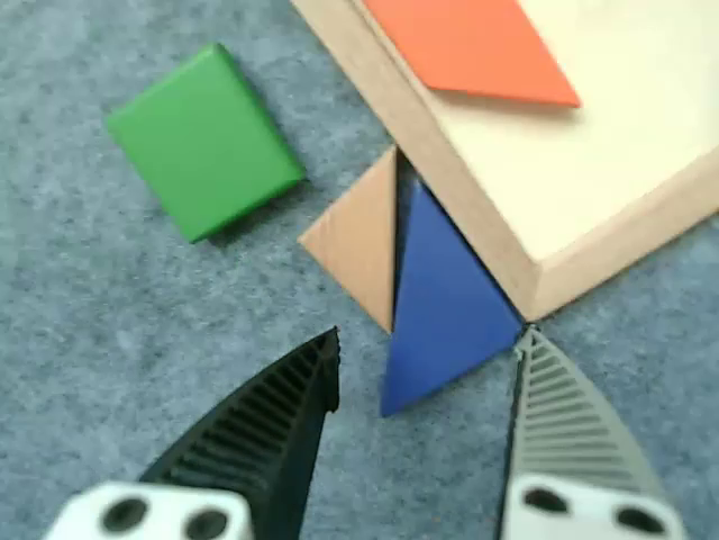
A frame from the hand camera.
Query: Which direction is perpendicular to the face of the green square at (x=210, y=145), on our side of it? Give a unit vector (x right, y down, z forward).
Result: x=-0.07, y=0.32, z=-0.95
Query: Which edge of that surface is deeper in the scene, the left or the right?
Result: left
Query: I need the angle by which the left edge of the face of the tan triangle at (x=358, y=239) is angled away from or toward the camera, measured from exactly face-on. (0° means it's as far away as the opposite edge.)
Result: 5 degrees away
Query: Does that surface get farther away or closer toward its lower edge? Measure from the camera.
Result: farther away
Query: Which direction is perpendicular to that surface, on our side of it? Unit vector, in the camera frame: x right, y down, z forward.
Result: x=-0.09, y=0.30, z=-0.95
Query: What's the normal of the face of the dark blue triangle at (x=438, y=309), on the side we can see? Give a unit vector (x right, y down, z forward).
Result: x=-0.09, y=0.29, z=-0.95
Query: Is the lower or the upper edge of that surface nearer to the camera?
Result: upper
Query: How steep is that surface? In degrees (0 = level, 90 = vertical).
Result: 1 degree
